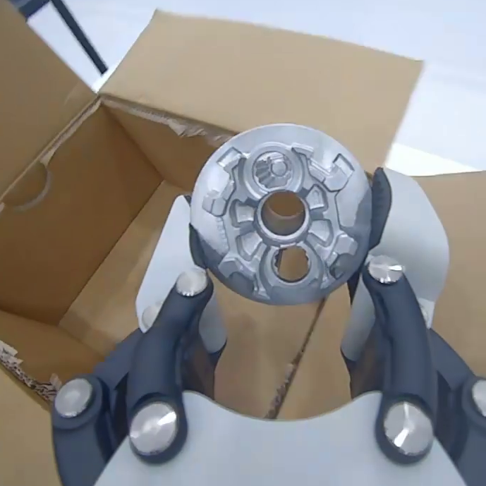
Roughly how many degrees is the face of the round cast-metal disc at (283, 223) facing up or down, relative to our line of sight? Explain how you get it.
Normal (right, down, forward): (-0.22, 0.21, -0.95)
Result: 9 degrees down.

